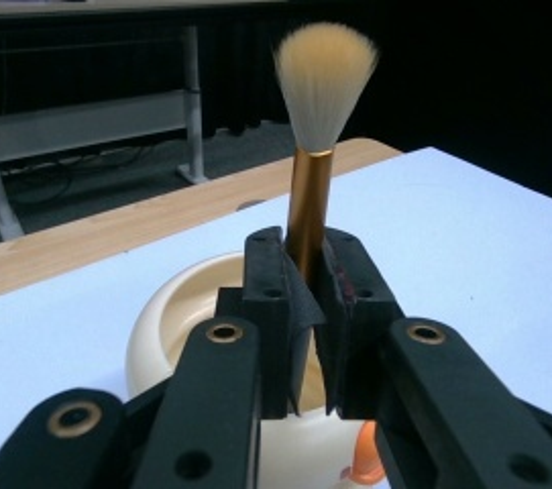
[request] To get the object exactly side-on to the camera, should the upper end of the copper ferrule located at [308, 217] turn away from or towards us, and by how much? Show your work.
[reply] Ends: upper [314, 150]; lower [302, 283]
Axis, lower to upper (right, down, forward): x=0.05, y=-0.89, z=-0.46
Result: turn it away from us by 24 deg
